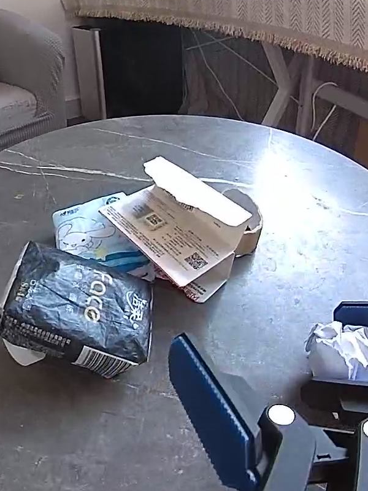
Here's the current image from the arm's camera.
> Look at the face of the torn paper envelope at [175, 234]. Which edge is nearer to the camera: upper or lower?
the lower edge
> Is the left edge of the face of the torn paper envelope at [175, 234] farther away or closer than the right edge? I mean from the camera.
closer
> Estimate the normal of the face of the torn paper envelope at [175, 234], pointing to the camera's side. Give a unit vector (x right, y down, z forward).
[0.22, -0.69, -0.69]
